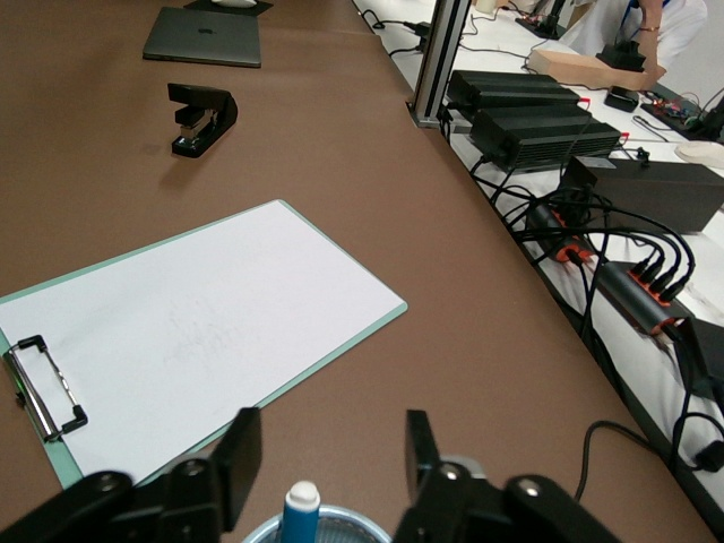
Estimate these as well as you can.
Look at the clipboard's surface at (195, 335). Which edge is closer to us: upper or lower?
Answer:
The lower edge
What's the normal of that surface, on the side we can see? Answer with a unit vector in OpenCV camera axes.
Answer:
x=0.16, y=-0.73, z=-0.66
